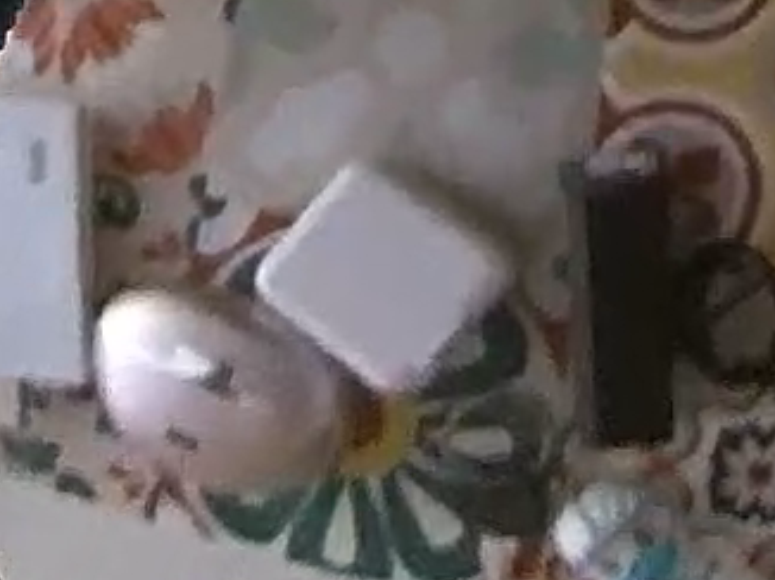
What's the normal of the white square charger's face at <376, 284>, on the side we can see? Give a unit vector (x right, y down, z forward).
[-0.27, 0.00, -0.96]
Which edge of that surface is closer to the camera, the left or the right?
The right edge
